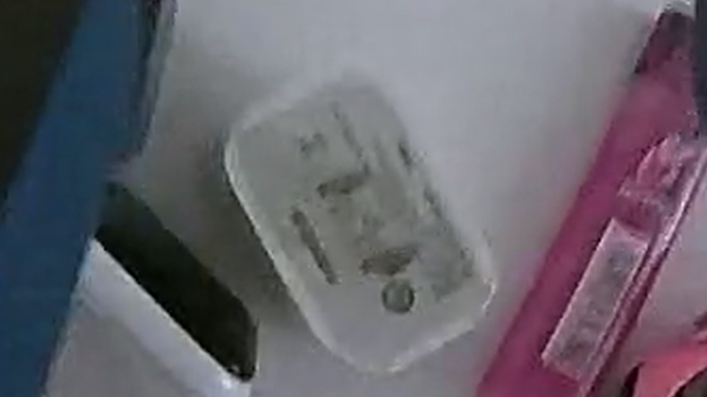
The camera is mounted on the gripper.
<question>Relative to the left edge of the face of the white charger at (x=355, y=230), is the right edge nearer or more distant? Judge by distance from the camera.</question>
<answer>more distant</answer>
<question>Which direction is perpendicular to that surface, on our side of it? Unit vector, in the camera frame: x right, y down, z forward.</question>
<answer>x=0.16, y=0.03, z=-0.99</answer>
